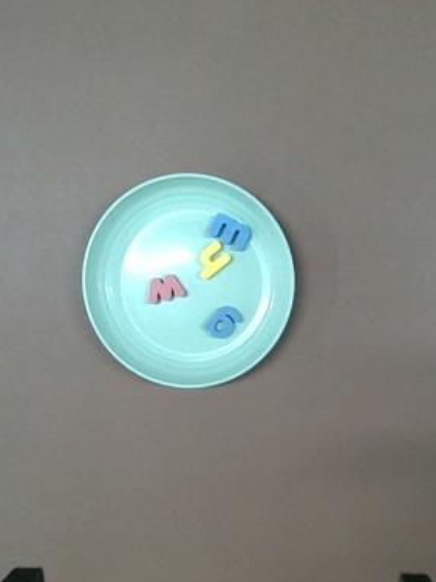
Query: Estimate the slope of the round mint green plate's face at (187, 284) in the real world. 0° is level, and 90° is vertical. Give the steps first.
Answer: Normal (right, down, forward): [-0.09, -0.02, -1.00]
Up: [-0.08, 0.00, -1.00]
Result: 1 deg
